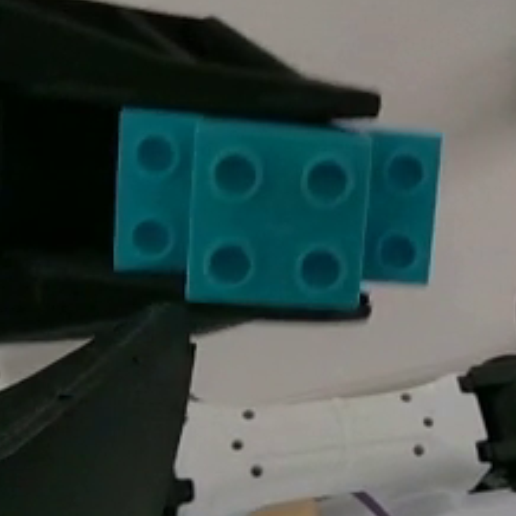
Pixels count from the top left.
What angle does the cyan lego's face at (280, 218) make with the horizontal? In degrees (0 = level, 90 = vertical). 85 degrees
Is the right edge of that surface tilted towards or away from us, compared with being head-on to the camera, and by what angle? 5 degrees towards
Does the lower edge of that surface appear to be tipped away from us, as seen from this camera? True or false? True
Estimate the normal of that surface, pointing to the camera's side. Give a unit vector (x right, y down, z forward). (-0.10, 0.24, -0.96)
